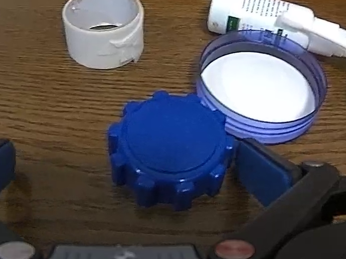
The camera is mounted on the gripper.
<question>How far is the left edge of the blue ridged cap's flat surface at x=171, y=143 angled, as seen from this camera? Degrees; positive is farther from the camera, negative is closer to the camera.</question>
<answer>-3</answer>
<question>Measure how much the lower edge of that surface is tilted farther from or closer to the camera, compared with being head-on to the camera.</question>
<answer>36° closer to the camera</answer>
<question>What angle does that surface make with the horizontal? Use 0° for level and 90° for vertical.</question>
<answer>1°</answer>
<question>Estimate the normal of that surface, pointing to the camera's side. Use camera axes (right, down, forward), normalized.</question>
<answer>x=0.04, y=-0.61, z=-0.79</answer>
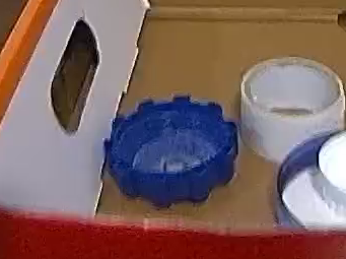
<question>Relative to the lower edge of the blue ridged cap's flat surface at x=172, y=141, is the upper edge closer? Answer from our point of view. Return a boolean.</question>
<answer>false</answer>
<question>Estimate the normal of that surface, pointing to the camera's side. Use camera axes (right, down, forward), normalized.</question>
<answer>x=-0.11, y=-0.72, z=-0.69</answer>
